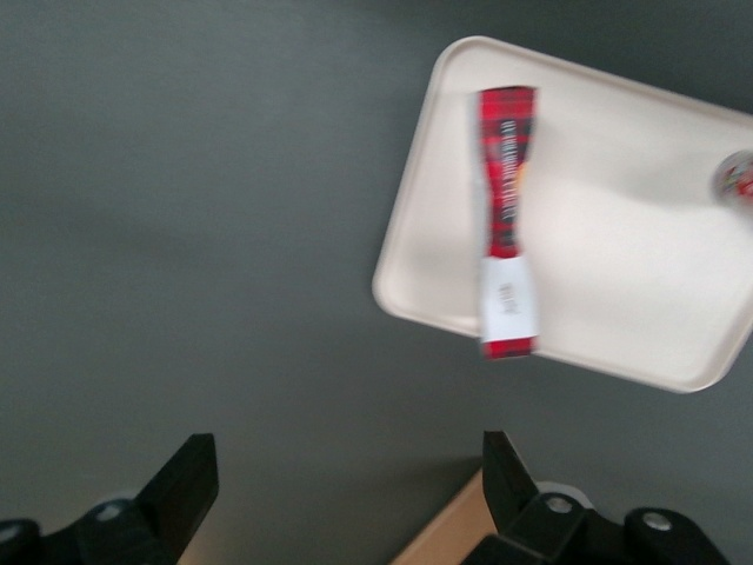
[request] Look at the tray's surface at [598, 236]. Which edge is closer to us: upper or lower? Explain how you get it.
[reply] Normal (right, down, forward): x=-0.06, y=0.33, z=-0.94
Result: the upper edge
